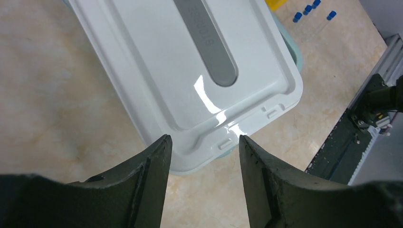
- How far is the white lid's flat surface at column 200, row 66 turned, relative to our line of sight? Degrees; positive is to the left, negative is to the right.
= -23
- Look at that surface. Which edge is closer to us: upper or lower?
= lower
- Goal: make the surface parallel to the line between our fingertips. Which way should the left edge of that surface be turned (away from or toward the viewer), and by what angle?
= turn it away from the viewer by 23 degrees
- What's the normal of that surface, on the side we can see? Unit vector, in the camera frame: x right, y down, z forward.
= [0.38, -0.10, -0.92]
